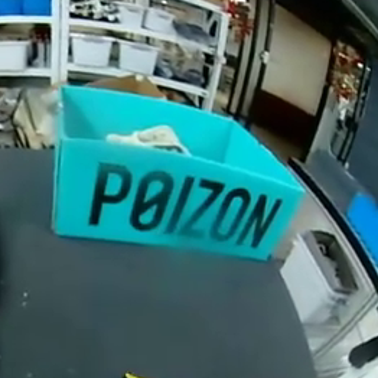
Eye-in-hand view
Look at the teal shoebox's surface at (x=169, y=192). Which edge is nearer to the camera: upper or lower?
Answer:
the upper edge
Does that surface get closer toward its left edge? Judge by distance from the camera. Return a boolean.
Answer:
true
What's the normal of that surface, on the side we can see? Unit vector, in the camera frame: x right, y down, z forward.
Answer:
(0.30, 0.53, -0.79)
